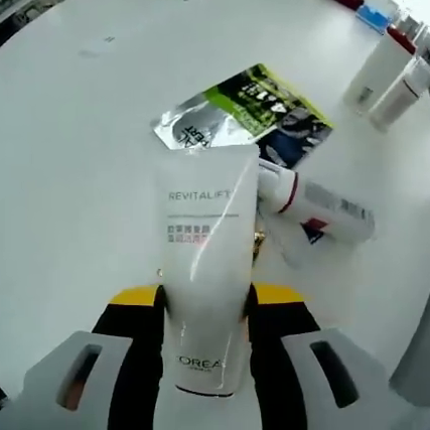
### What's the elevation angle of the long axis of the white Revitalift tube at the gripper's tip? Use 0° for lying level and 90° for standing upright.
28 degrees.

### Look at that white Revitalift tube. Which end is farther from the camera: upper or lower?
The lower end.

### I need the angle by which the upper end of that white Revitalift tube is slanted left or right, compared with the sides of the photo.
Right by 2 degrees.

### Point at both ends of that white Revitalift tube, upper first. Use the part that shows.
(210, 142) and (200, 395)

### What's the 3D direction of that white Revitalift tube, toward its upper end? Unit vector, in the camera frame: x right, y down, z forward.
[0.03, -0.96, -0.26]

